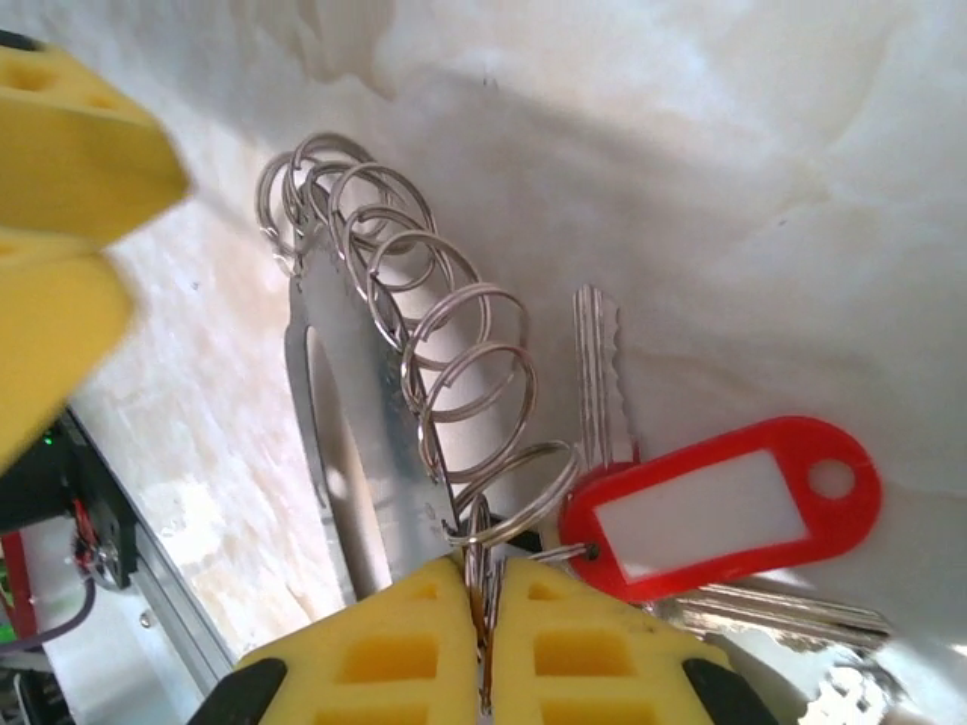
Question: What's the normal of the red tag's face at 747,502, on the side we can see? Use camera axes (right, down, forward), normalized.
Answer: [-0.60, 0.15, -0.79]

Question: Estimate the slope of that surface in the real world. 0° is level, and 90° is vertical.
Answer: 6 deg

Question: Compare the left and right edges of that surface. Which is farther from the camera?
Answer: left

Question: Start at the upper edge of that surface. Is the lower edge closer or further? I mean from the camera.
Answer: further

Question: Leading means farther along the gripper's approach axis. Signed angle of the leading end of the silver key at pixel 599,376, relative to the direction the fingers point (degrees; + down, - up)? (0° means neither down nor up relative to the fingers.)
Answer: -72

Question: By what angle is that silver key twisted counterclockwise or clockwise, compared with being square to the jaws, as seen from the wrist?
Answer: 7 deg counterclockwise

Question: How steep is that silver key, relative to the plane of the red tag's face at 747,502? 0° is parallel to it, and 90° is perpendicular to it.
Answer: 2 deg

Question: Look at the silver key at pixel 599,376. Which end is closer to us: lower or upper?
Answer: upper

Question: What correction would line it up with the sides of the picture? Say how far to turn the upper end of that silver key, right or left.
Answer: turn it 5 deg right

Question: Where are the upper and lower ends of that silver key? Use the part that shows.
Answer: 590,285 and 607,467

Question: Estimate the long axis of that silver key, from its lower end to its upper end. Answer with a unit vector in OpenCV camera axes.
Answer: [-0.12, -0.98, -0.13]

